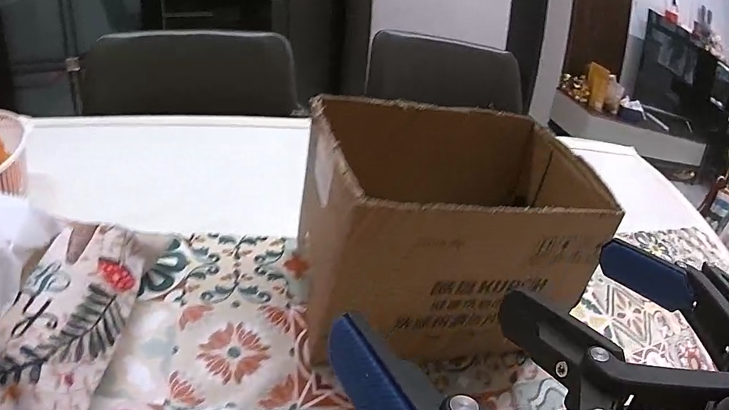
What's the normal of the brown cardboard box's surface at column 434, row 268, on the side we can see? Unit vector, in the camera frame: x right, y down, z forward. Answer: (0.20, 0.59, -0.78)
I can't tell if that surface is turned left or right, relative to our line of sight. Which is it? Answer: Right
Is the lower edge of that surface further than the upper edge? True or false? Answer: True
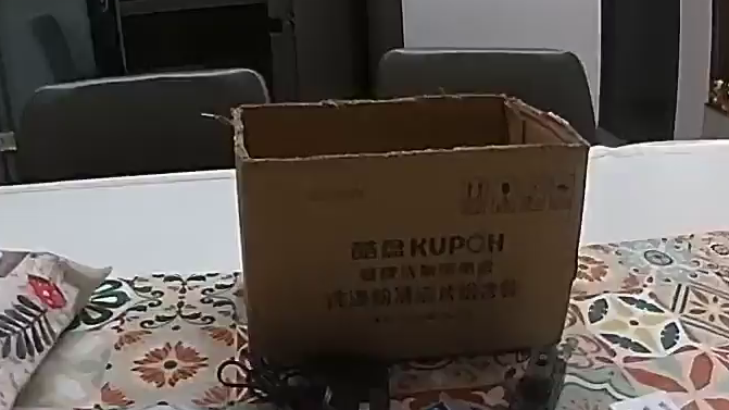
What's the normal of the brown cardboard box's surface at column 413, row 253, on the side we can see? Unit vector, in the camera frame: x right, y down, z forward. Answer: (0.16, 0.38, -0.91)
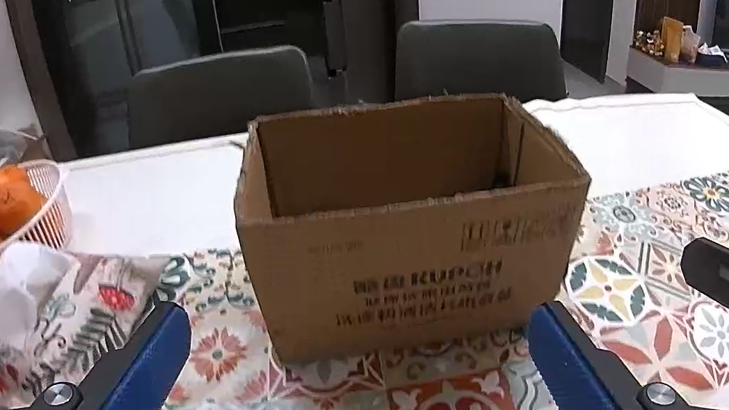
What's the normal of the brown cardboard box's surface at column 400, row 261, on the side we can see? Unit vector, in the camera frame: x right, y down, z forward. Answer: (0.10, 0.60, -0.80)
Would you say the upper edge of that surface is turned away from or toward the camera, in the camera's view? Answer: Toward
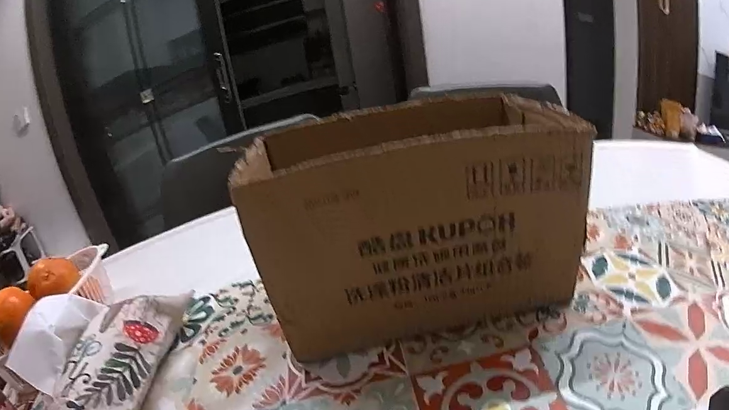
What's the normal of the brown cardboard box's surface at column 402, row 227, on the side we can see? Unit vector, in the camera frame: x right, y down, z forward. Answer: (0.08, 0.39, -0.92)
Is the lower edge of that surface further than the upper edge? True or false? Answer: True
